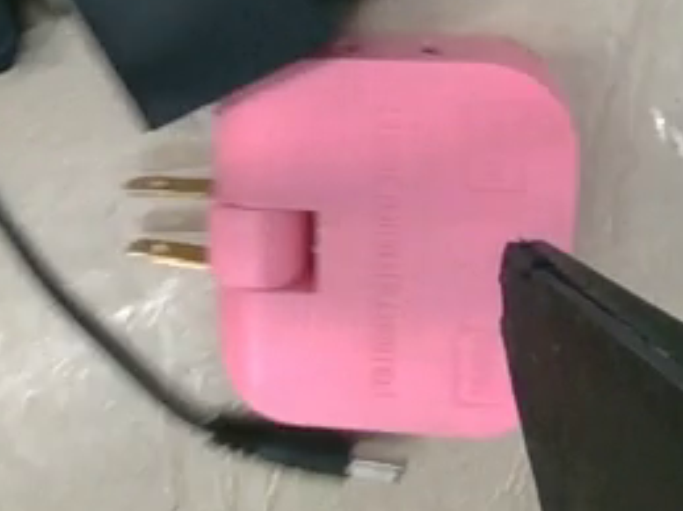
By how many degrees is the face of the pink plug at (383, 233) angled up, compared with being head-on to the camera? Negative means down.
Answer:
-23
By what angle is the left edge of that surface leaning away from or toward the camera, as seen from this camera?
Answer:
away from the camera by 4°
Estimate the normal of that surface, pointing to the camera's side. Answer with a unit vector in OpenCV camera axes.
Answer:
x=-0.10, y=0.40, z=-0.91
